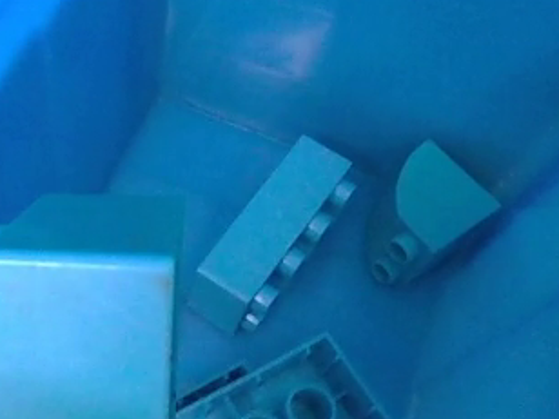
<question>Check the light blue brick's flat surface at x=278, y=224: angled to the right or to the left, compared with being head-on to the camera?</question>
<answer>Right</answer>
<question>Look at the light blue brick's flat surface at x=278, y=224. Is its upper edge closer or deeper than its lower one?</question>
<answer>Deeper</answer>
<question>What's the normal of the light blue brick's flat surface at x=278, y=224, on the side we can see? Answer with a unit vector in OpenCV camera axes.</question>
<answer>x=0.22, y=-0.49, z=-0.85</answer>
